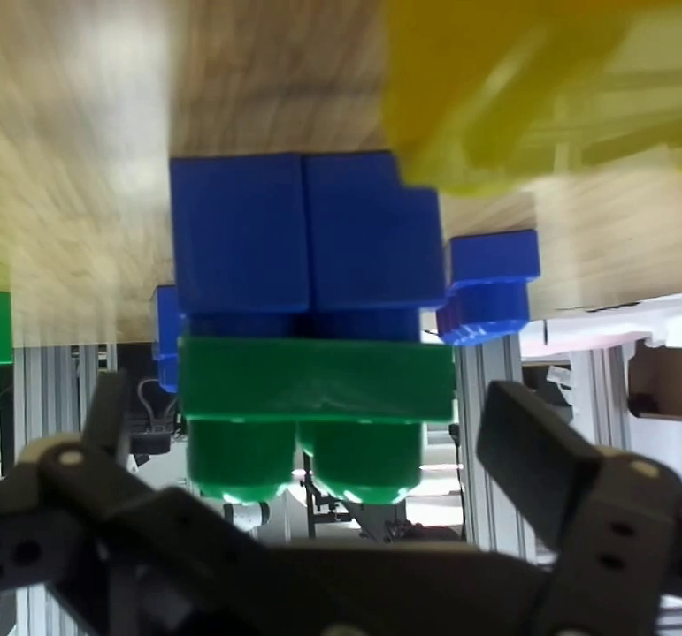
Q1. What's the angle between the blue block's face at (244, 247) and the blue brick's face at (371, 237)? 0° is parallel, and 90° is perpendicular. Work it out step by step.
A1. Normal (right, down, forward): [0.16, -0.09, -0.98]
Other normal: [0.13, -0.11, -0.99]
Result: 2°

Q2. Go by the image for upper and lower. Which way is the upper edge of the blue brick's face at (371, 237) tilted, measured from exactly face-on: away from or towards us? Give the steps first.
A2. Normal (right, down, forward): [0.13, -0.11, -0.99]
Result: away

